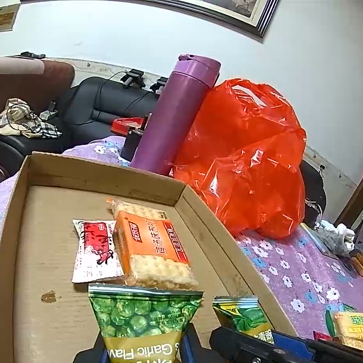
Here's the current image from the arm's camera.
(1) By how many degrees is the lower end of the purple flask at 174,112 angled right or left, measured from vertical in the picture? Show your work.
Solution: Ends: lower 147,173; upper 203,53
Result: left by 25 deg
